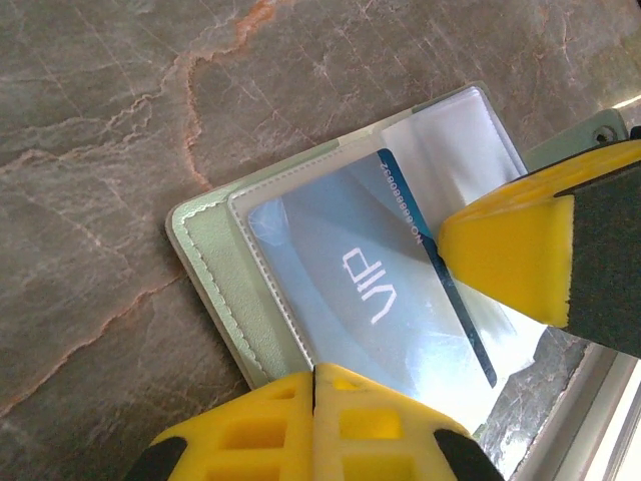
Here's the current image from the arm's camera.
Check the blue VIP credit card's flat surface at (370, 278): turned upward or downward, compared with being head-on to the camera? Upward.
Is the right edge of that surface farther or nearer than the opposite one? Farther.
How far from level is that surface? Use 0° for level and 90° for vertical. 4 degrees.
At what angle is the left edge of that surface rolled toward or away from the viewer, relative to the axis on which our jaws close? 31 degrees toward the viewer.
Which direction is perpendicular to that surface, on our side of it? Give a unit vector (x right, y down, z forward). (0.50, -0.20, -0.84)
